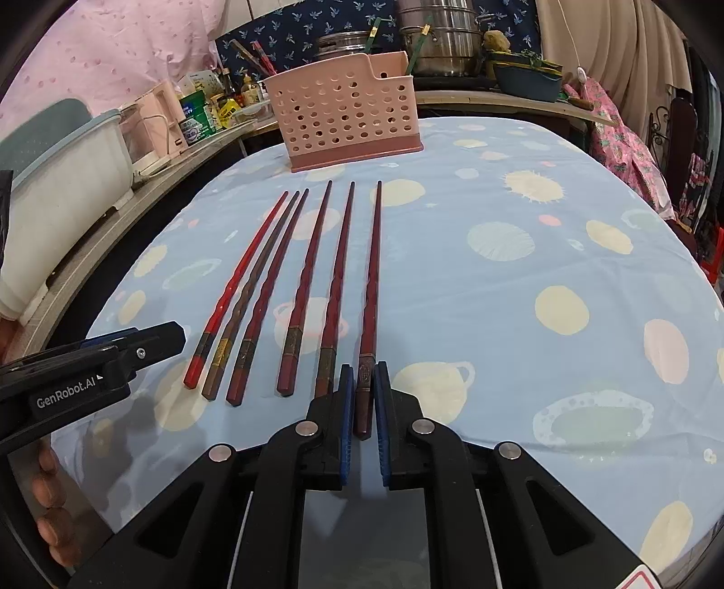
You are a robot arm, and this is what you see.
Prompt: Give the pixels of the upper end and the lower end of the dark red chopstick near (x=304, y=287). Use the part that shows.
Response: (x=330, y=180) and (x=284, y=396)

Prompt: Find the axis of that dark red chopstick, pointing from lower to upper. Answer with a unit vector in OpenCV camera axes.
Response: [0.01, -0.72, 0.70]

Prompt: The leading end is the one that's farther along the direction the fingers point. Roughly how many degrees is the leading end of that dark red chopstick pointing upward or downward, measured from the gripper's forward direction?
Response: Upward by 33°.

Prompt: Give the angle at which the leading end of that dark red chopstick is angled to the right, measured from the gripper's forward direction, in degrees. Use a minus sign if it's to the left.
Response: 0

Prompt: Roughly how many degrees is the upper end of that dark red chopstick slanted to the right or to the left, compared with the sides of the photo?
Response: To the right by 12°.

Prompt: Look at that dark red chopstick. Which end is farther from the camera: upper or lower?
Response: The upper end.

